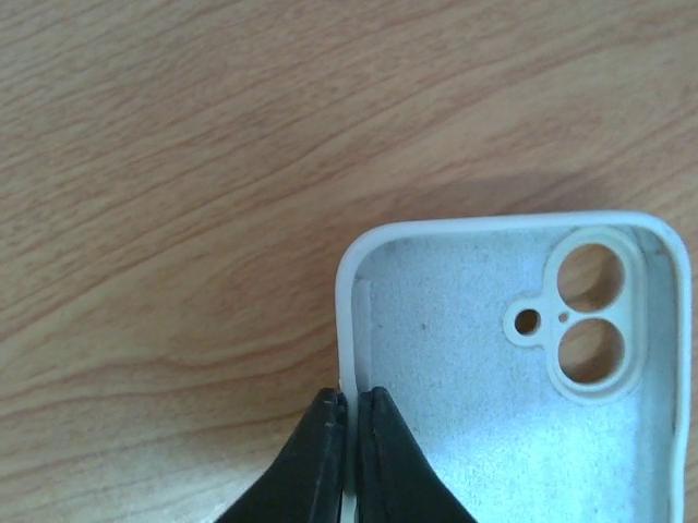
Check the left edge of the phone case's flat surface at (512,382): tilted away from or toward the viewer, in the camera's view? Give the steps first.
Normal (right, down, forward): x=0.11, y=0.07, z=-0.99
Result: toward

